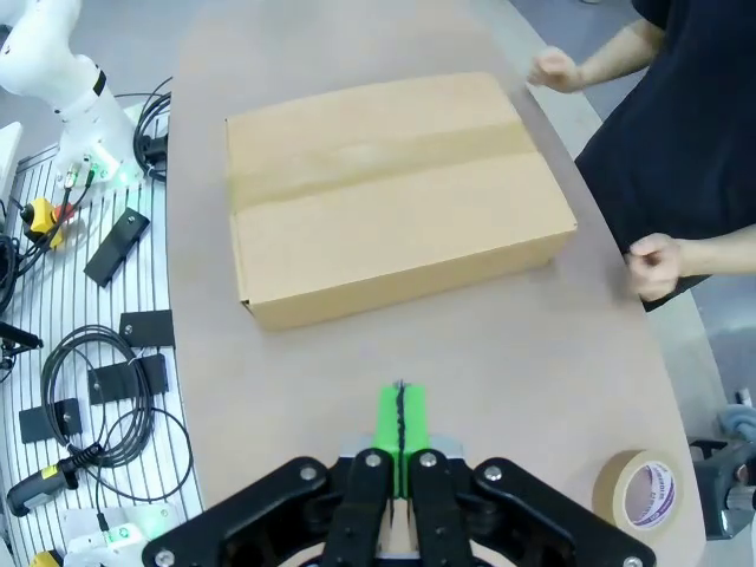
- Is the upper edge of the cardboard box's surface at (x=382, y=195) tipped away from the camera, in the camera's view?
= yes
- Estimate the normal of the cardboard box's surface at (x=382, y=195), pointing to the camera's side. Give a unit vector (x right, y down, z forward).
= [0.00, -0.36, -0.93]
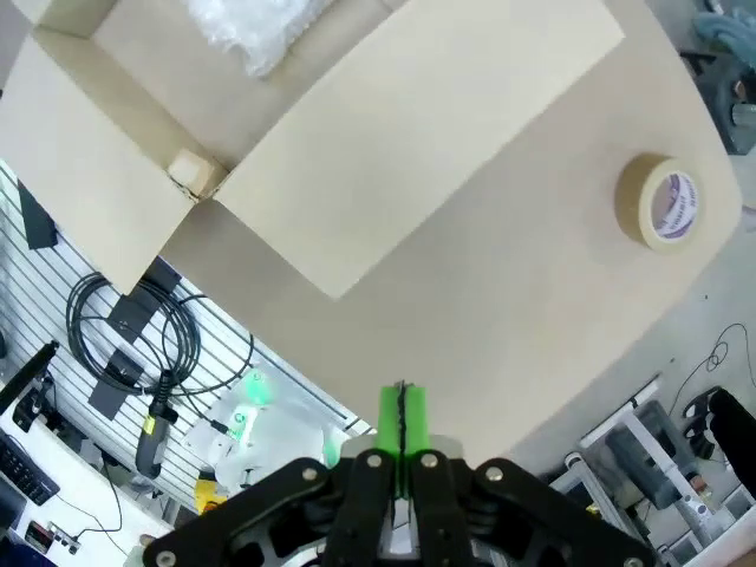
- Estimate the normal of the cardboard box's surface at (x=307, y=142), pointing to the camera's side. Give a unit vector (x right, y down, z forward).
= [0.07, 0.38, -0.92]
